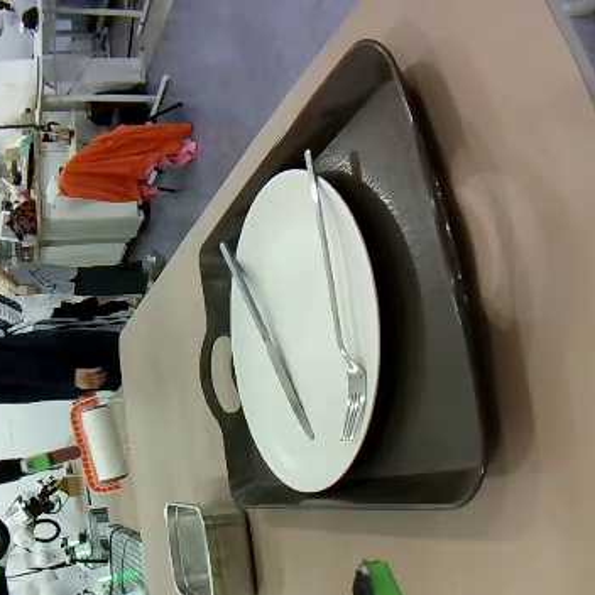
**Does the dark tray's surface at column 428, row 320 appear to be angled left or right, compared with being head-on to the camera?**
left

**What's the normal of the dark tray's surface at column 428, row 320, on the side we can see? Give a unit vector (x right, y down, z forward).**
[-0.85, -0.01, -0.53]

